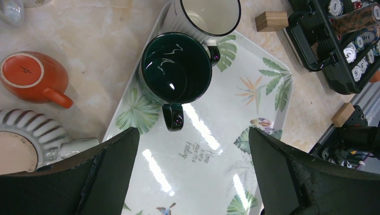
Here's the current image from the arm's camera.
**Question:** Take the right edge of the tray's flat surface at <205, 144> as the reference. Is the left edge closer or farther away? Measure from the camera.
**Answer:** closer

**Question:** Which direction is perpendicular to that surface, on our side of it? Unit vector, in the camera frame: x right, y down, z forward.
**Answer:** [0.37, -0.05, -0.93]

